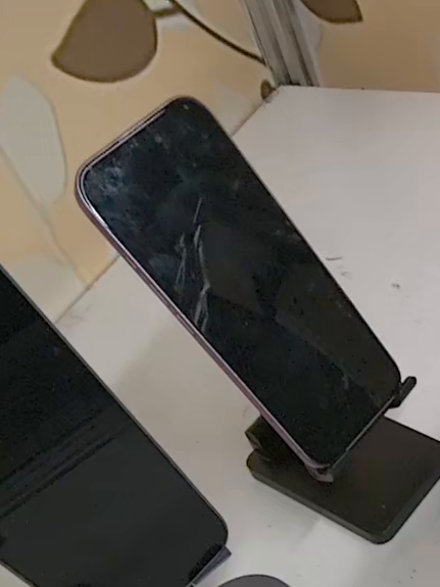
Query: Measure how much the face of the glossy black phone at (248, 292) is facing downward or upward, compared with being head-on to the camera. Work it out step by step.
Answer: Normal (right, down, forward): (0.27, -0.26, -0.93)
Result: 16° up
